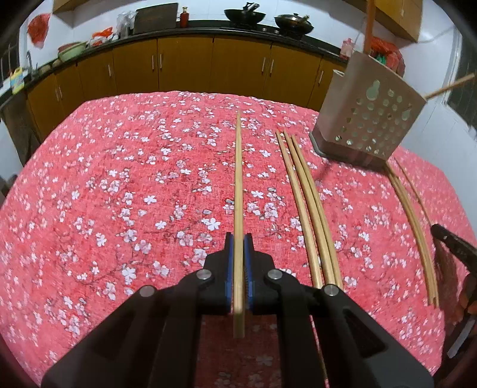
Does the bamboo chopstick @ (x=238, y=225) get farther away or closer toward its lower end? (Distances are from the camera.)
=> closer
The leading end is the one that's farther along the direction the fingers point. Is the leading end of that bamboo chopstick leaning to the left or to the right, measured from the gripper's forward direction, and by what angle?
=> 0 deg
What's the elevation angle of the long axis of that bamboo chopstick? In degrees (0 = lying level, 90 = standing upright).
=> 4 deg
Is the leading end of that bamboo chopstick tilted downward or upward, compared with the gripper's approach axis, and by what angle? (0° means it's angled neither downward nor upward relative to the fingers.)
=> 33 deg up
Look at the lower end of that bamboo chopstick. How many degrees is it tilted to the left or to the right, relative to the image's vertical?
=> 0 deg
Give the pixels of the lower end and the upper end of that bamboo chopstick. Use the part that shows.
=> (x=238, y=338) and (x=238, y=110)
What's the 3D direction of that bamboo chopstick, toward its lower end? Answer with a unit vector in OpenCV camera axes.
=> x=0.00, y=0.74, z=-0.67
